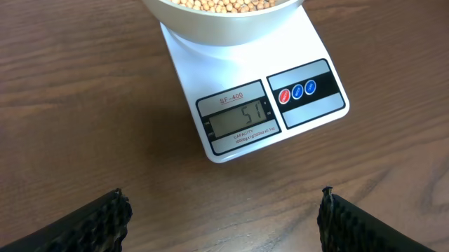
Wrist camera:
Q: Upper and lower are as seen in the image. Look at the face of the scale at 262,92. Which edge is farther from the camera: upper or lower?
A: The upper edge
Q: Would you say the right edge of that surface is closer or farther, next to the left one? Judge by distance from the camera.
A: Farther
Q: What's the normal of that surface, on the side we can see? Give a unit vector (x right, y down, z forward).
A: (0.08, -0.15, -0.99)
